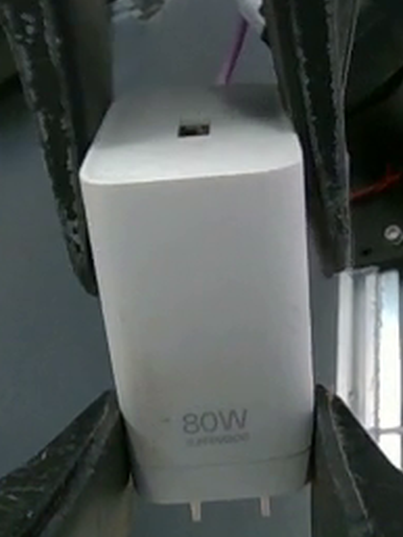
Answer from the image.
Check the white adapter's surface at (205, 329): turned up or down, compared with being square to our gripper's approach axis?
Up.
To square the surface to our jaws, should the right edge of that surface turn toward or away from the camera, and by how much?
Turn it toward the camera by 3°.
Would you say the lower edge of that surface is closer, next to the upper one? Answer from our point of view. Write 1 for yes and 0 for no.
0
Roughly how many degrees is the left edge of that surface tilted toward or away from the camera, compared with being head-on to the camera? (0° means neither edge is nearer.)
0°.
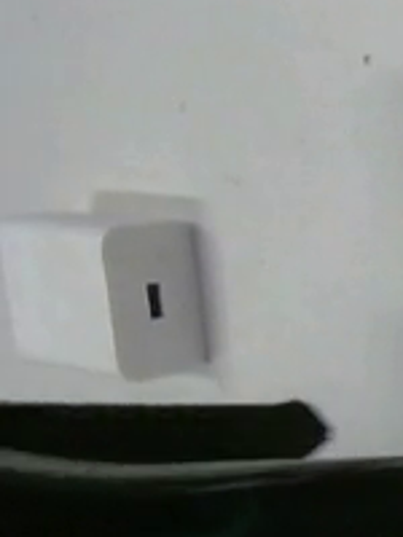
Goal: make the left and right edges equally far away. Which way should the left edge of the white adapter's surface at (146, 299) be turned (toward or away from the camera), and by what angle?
Turn it away from the camera by 29°.
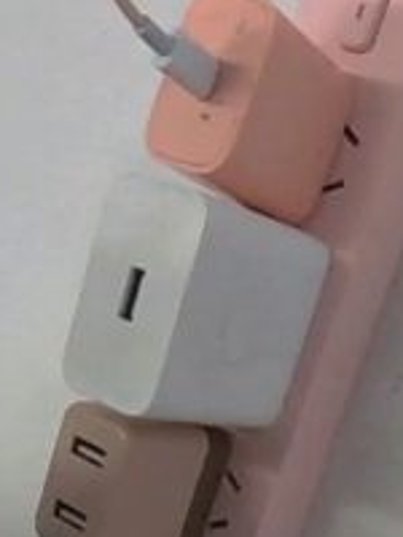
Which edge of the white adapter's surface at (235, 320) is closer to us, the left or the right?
Left.
